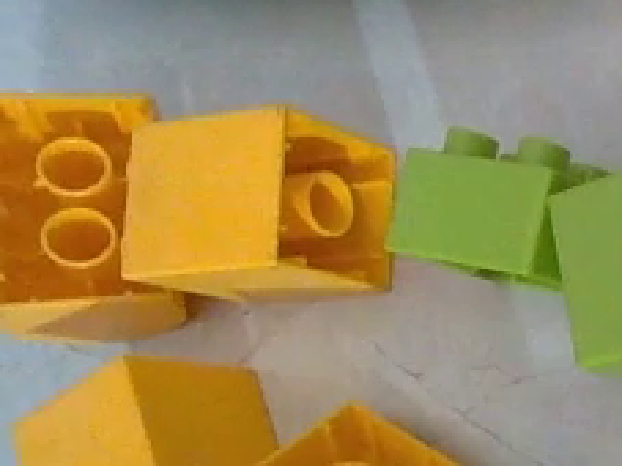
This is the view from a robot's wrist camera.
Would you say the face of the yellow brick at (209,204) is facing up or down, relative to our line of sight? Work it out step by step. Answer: Normal (right, down, forward): x=-0.69, y=-0.19, z=-0.70
Result: up
